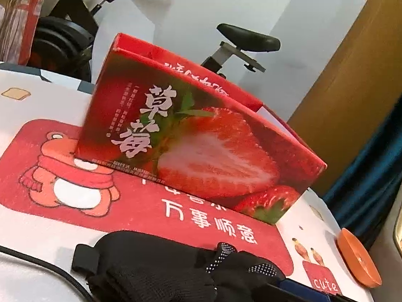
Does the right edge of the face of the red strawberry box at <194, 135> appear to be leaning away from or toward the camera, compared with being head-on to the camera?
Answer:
Away
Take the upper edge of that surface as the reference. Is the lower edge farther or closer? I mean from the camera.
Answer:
Farther
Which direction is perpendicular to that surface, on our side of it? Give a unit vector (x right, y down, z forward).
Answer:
(0.21, 0.49, -0.84)
